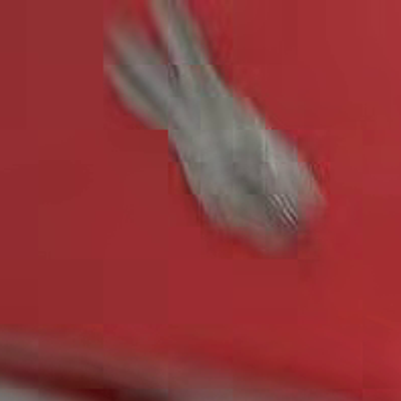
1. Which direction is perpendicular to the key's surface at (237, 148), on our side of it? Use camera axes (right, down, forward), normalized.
[-0.28, -0.19, -0.94]
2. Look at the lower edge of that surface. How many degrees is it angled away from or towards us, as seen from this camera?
Towards us by 15 degrees.
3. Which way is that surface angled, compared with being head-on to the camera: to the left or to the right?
To the left.
